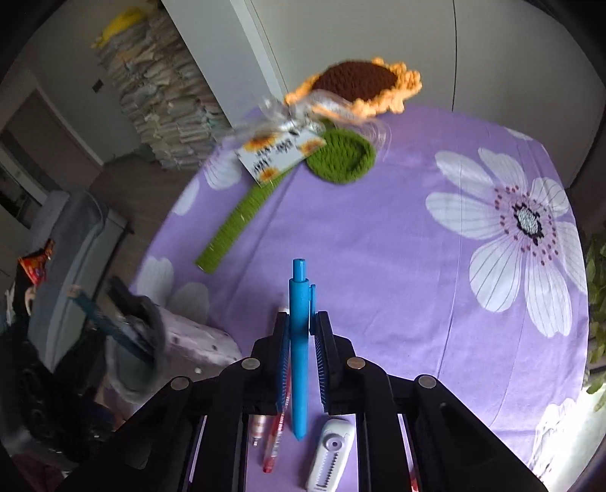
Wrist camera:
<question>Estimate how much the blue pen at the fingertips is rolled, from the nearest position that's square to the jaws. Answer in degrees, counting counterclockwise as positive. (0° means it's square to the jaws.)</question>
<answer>0</answer>
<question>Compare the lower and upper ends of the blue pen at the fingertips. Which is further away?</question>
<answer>Lower</answer>
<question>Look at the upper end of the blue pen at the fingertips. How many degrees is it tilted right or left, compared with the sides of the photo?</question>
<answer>0°</answer>
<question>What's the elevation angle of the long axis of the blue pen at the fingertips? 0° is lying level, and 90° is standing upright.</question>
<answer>36°</answer>
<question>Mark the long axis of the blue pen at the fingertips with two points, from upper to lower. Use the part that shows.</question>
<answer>(x=299, y=259) and (x=299, y=439)</answer>
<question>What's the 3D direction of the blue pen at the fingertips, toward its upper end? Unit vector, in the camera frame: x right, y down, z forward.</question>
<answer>(0.01, -0.99, -0.14)</answer>
